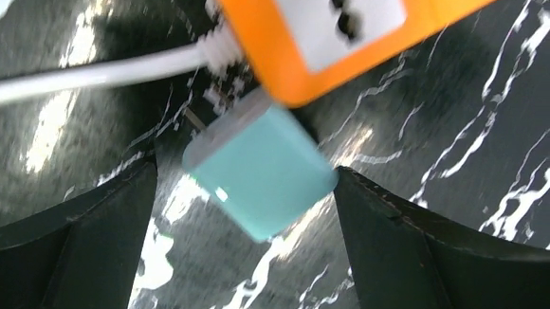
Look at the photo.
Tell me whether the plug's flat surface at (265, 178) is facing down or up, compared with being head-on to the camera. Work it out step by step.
Normal (right, down, forward): x=0.20, y=0.37, z=-0.91
Result: down
